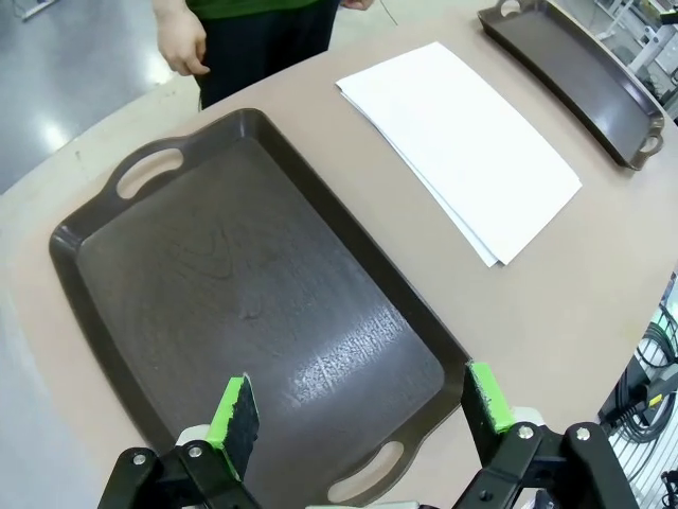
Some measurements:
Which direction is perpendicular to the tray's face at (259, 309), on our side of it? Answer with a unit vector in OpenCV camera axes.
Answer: x=0.12, y=-0.33, z=-0.94
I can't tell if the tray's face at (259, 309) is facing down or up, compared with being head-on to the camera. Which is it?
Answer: up
